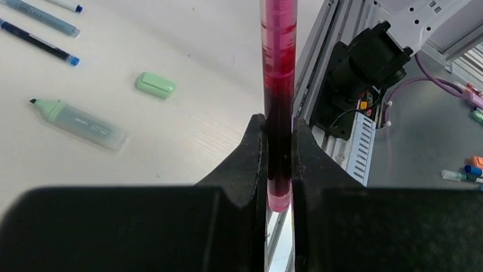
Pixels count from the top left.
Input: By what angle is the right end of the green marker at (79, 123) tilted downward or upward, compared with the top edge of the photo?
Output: 24° down
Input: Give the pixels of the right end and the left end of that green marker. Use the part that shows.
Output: (123, 143) and (29, 101)
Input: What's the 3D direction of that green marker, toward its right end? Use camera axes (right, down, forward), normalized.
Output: (0.89, 0.43, 0.17)
